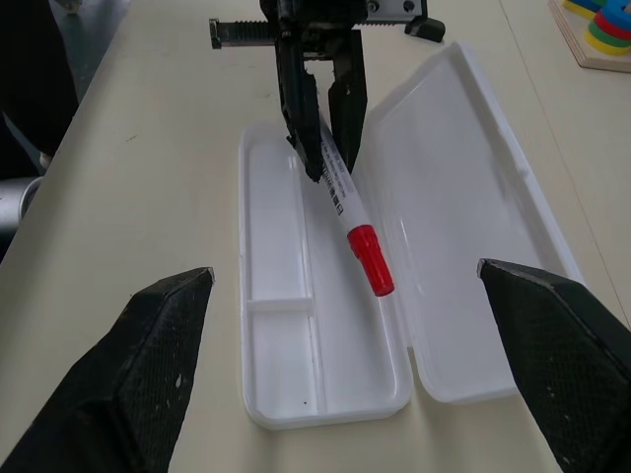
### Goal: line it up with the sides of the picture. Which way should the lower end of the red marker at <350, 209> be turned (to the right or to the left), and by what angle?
Turn it 22° left

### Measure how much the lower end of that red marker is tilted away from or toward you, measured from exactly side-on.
22° toward

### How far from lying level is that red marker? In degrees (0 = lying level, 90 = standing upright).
7°

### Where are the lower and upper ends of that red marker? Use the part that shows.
<385, 295> and <315, 122>

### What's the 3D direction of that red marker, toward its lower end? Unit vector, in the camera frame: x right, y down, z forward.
(0.32, 0.89, -0.32)

